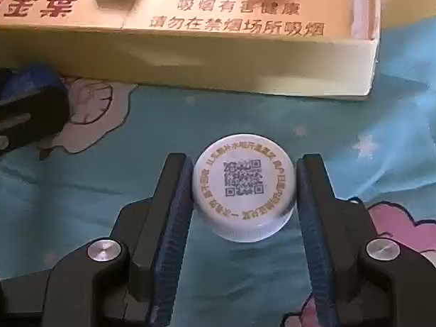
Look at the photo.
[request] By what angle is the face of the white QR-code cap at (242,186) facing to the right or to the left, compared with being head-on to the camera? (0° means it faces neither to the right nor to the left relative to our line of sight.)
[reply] 5 deg left
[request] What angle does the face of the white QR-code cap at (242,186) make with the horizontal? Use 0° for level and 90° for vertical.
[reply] 4 deg
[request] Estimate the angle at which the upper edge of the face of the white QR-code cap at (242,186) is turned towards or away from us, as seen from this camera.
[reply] 21 deg away
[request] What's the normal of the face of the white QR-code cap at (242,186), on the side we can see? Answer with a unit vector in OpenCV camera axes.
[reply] (-0.12, -0.40, -0.91)
